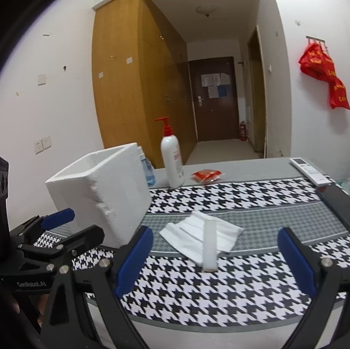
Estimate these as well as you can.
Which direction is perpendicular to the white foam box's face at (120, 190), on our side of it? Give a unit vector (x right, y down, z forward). x=0.94, y=-0.07, z=-0.33
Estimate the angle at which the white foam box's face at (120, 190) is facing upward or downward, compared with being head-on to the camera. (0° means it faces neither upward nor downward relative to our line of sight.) 4° upward
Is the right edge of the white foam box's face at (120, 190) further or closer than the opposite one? further
